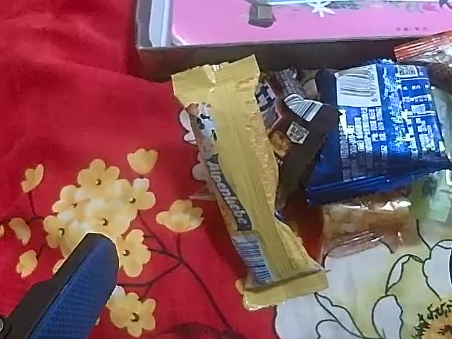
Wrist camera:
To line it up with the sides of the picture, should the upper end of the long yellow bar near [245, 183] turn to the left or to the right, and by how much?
turn it right by 19 degrees
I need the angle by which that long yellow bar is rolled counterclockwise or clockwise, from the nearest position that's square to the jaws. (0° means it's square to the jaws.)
CCW by 20 degrees
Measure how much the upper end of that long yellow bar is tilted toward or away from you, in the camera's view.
toward by 5 degrees
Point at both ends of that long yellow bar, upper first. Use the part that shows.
[206, 63] and [287, 301]
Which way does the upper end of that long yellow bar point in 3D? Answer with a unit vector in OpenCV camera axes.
x=-0.32, y=-0.95, z=-0.03
